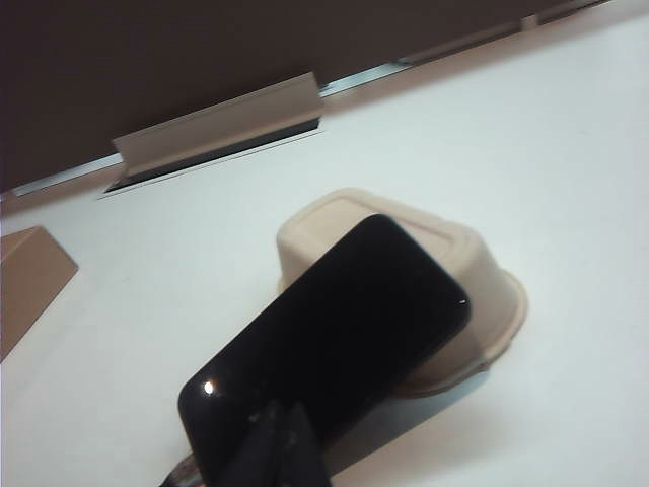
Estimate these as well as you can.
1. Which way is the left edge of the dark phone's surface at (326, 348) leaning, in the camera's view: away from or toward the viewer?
away
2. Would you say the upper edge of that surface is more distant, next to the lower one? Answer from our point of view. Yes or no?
yes
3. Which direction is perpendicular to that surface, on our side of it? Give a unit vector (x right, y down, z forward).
(-0.45, -0.41, -0.80)
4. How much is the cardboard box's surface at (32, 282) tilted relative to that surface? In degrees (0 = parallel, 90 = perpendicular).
85°
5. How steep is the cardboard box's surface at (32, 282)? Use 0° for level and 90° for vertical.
89°
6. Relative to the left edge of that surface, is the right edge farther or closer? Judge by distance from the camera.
farther
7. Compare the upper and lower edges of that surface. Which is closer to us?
lower
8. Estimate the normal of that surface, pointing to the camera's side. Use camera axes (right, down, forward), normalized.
(0.93, -0.23, -0.29)
